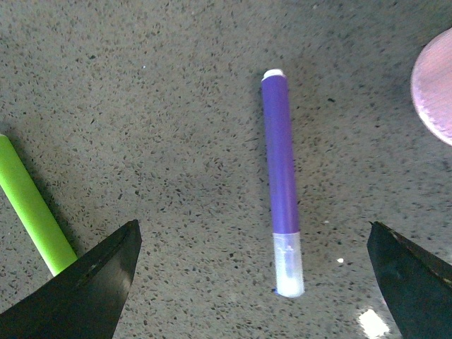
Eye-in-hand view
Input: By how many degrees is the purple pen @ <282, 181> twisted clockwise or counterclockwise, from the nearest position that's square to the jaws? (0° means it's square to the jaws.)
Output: Counterclockwise by 6 degrees.
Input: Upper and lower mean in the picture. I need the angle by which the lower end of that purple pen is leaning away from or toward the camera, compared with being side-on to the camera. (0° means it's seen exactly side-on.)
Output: Toward by 4 degrees.
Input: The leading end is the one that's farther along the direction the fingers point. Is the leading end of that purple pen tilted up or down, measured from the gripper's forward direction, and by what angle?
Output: Up by 54 degrees.
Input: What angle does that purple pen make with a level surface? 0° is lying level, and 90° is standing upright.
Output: 0 degrees.
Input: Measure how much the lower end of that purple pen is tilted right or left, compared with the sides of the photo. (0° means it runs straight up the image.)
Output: Right by 5 degrees.
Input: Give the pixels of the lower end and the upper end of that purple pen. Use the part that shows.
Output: <291, 296> and <272, 69>
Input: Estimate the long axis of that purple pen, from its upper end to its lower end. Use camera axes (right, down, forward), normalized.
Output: (0.06, 0.99, -0.11)
